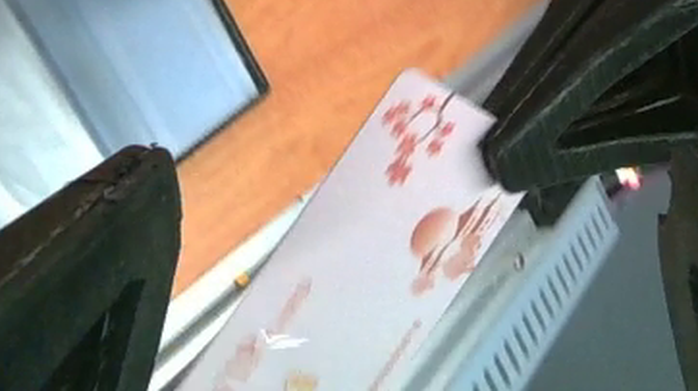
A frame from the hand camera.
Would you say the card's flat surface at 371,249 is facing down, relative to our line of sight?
yes
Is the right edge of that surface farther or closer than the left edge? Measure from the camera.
farther
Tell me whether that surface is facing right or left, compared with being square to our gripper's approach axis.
right
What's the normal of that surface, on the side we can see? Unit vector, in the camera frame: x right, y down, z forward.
[0.39, 0.54, -0.75]
